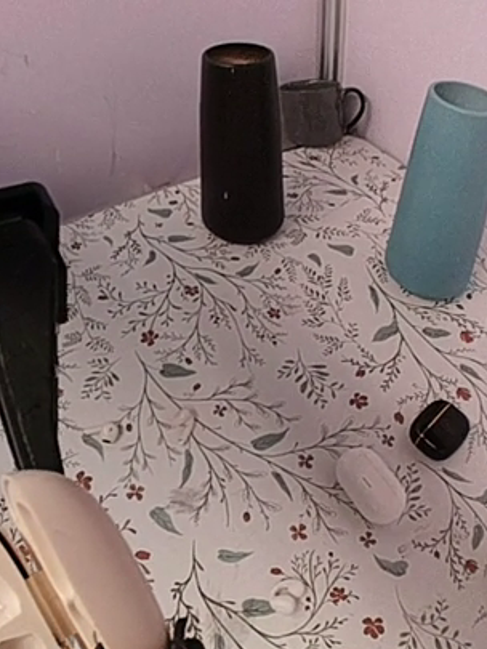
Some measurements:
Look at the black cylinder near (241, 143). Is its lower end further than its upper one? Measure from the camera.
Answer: Yes
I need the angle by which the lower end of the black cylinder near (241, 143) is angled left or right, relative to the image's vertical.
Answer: 0 degrees
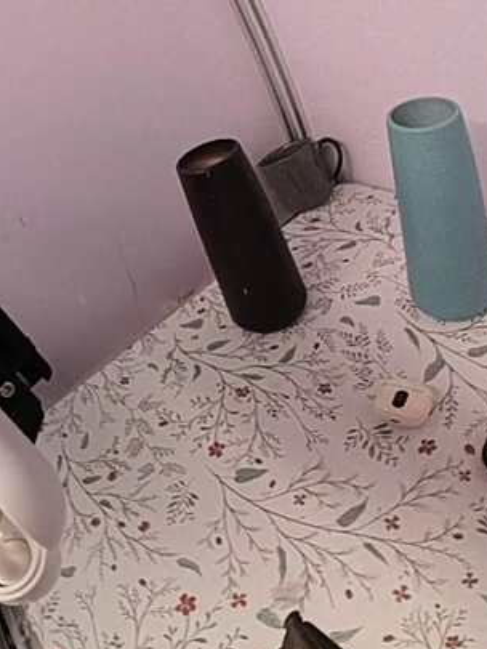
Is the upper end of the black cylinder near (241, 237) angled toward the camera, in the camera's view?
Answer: Yes
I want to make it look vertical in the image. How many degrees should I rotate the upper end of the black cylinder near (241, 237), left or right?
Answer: Turn it right by 22 degrees
